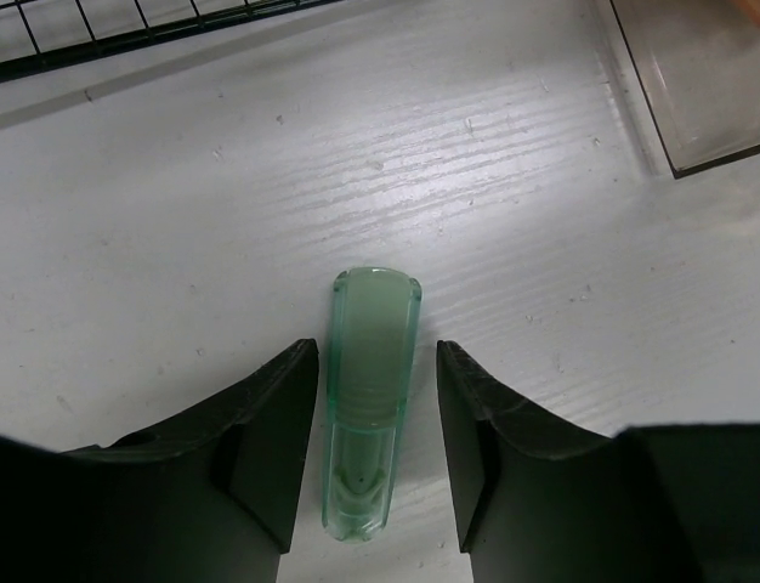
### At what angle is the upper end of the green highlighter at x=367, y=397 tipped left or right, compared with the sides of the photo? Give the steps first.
Ends: upper x=381, y=268; lower x=352, y=541
Result: 6 degrees right

